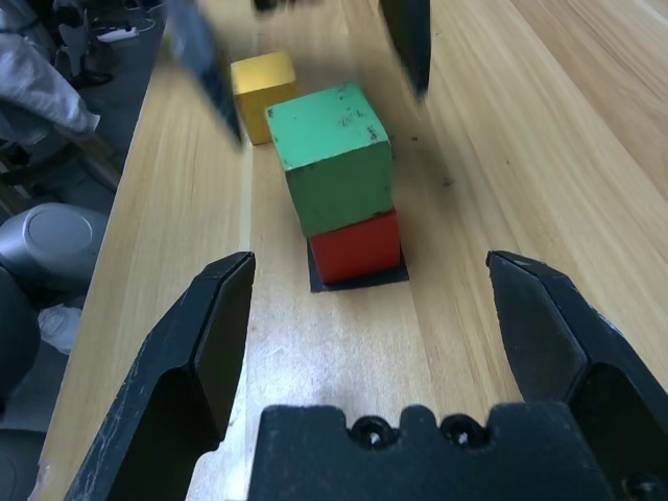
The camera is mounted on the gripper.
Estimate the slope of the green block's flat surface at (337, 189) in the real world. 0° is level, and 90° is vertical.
87 deg.

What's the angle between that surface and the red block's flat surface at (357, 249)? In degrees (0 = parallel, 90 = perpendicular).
5 deg.

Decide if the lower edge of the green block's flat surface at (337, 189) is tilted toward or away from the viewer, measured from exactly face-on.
Away.

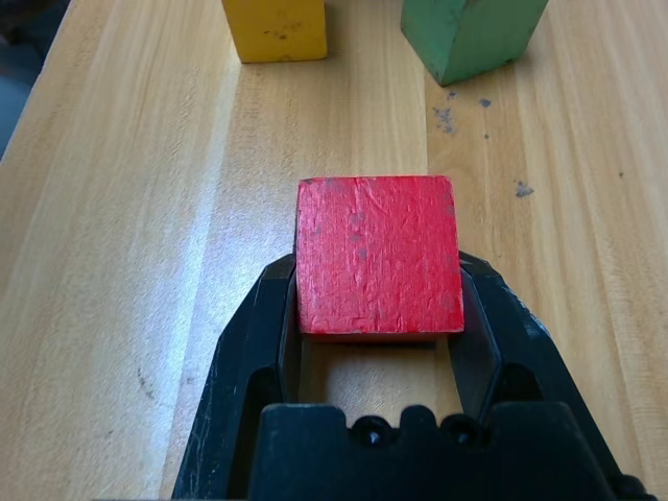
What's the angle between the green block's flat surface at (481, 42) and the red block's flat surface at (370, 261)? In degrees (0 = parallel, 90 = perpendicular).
80 deg.

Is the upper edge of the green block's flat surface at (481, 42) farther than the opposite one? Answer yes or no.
No.

